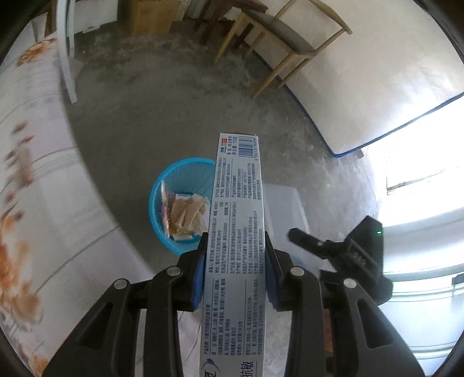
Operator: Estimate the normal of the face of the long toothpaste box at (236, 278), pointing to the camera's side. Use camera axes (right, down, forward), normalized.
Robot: (0.07, -0.58, -0.81)
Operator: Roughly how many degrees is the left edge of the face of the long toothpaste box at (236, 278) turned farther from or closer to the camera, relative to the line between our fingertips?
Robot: closer by 3 deg
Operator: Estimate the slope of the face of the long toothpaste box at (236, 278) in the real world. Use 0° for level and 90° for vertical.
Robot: 29 deg
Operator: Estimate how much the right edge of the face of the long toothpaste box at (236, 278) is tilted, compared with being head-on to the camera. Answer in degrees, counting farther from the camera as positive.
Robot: 5
